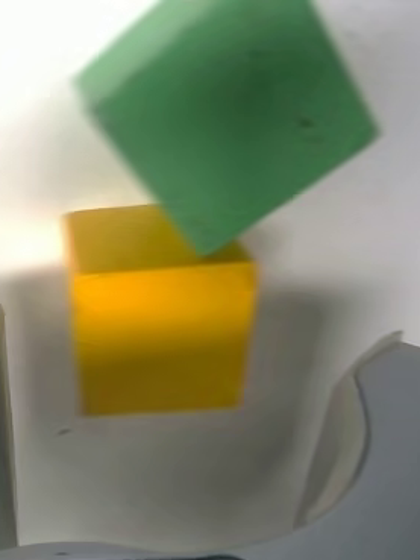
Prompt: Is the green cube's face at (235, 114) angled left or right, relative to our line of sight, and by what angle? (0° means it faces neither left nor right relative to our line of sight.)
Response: 15 deg right

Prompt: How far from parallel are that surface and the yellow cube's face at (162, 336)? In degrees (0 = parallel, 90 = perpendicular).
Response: 2 deg

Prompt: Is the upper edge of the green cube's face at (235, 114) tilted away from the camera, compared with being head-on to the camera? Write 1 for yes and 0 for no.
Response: 0

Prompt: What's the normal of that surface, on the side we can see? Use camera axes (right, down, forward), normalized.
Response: [0.21, 0.42, -0.88]

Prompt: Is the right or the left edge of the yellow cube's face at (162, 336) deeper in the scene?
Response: right

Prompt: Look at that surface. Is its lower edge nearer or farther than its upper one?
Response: farther

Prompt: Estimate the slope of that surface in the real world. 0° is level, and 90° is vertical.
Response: 1 deg

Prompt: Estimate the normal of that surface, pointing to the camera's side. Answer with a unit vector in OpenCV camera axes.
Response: [0.25, 0.43, -0.87]

